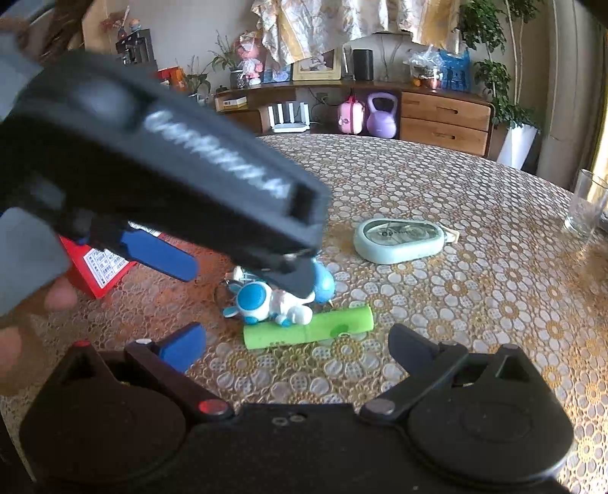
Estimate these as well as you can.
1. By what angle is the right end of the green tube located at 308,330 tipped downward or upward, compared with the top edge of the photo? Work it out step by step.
Ends: right 372,315; left 244,341
Result: 12 deg up
